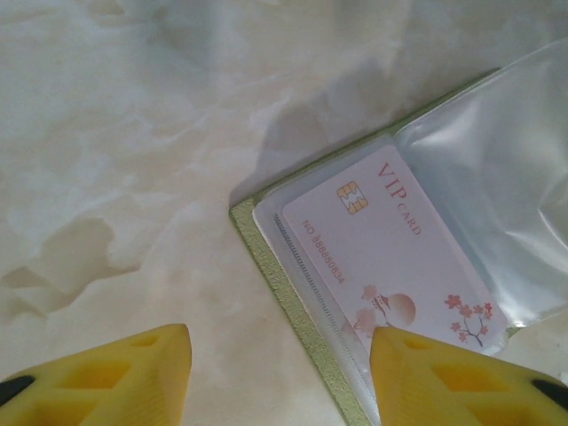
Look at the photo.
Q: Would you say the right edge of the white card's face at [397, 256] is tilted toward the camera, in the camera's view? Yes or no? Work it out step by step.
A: Normal (right, down, forward): [0.24, -0.19, -0.95]
Result: No
